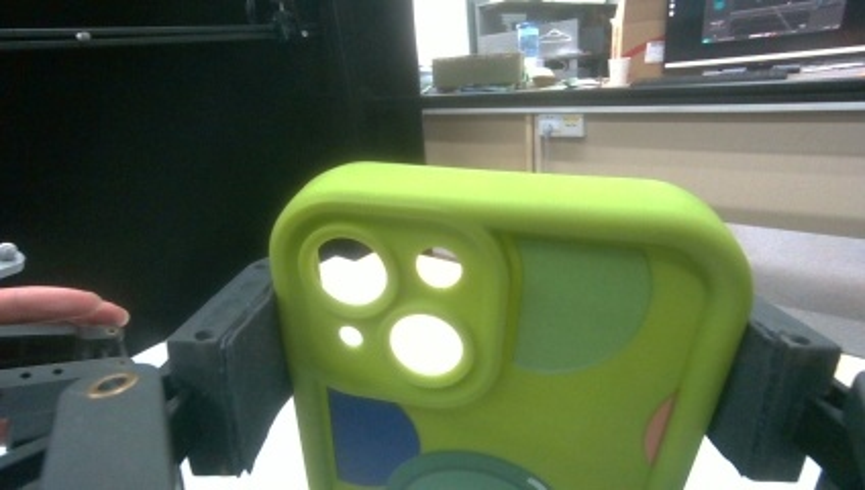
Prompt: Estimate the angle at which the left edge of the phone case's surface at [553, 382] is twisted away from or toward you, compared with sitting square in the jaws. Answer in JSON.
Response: {"direction": "away", "degrees": 9}

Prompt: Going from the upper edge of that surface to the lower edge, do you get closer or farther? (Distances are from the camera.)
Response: farther

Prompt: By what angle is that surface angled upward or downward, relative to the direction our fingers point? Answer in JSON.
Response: {"direction": "down", "degrees": 2}

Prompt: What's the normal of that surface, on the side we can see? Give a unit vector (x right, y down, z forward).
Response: [-0.16, 0.32, -0.94]

